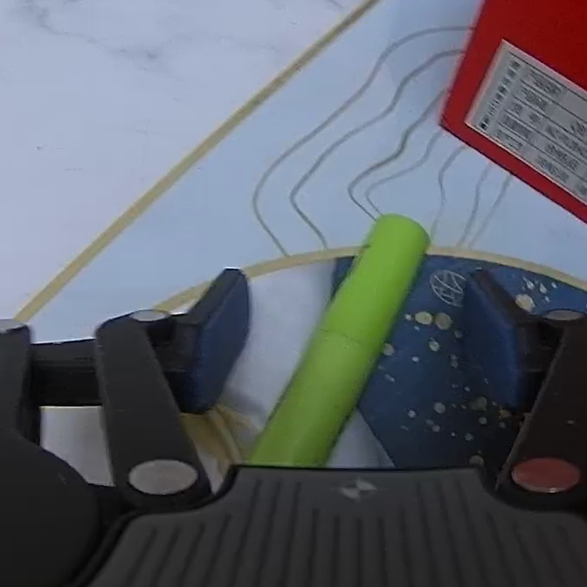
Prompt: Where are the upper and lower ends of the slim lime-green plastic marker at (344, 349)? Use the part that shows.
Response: (409, 218) and (278, 478)

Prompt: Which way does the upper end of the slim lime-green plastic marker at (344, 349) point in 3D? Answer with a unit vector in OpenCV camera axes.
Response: x=0.45, y=-0.79, z=0.41

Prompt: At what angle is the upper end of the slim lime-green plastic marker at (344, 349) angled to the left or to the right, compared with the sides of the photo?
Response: 27 degrees right.

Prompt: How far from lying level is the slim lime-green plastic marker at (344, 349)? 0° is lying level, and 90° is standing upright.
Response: 0 degrees.

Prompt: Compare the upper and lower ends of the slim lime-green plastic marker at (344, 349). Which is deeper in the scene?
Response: Upper.

